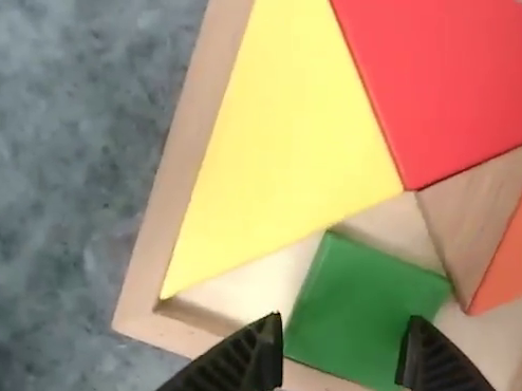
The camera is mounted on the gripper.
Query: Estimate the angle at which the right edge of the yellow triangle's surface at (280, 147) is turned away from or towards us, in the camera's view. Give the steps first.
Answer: Normal (right, down, forward): [-0.15, 0.11, -0.98]
Result: 6° towards us
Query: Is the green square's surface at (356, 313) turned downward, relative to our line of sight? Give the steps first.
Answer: Normal (right, down, forward): [-0.12, 0.13, -0.98]
Result: yep
